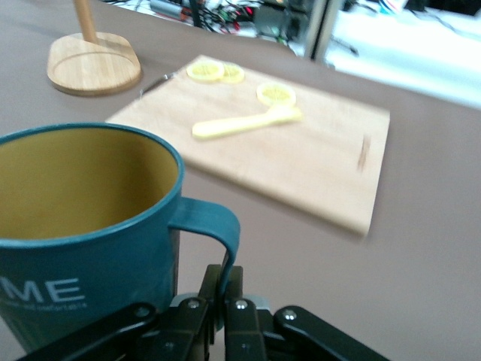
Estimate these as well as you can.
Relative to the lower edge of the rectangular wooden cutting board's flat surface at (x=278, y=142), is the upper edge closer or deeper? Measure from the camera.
deeper
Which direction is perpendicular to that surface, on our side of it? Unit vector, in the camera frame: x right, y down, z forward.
(0.09, -0.68, -0.73)
